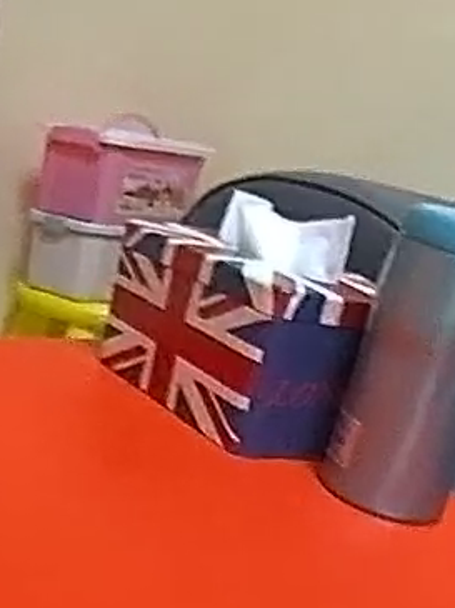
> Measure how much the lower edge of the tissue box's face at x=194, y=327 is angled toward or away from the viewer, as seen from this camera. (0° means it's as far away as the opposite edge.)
toward the viewer by 6°
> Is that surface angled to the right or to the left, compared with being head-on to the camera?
to the left
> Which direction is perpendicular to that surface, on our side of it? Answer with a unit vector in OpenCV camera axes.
[-0.82, -0.08, -0.56]
